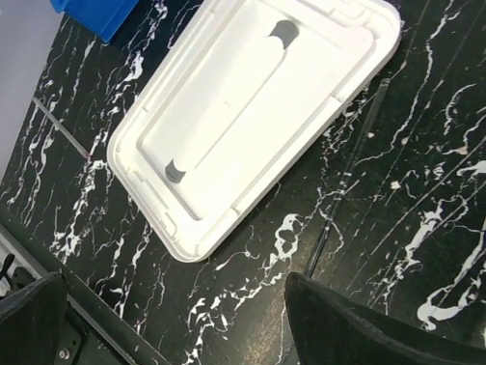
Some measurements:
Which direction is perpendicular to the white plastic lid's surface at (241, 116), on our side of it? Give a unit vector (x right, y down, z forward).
[-0.48, -0.26, -0.84]
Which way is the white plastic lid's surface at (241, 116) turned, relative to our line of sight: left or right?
left
